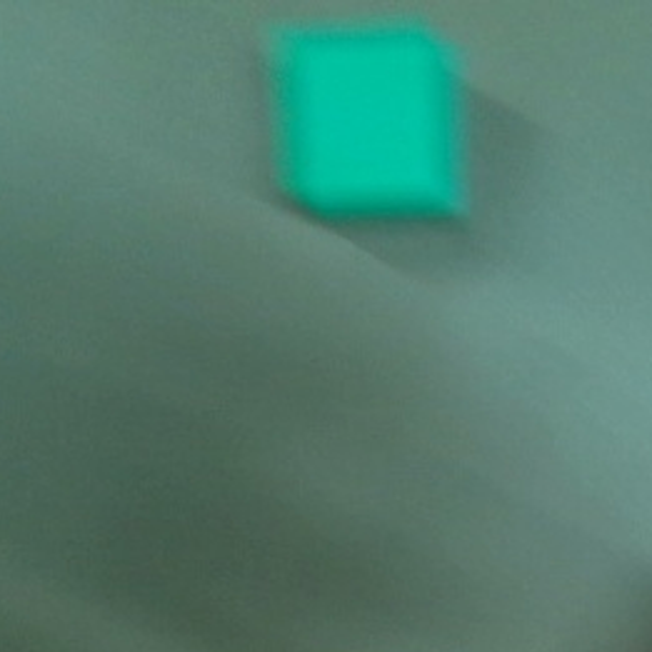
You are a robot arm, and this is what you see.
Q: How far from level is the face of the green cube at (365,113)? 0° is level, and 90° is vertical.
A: 2°.
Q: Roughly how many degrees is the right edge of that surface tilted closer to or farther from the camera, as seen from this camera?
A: Closer by 8°.
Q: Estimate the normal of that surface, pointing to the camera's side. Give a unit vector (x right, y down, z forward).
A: [-0.18, 0.01, -0.98]
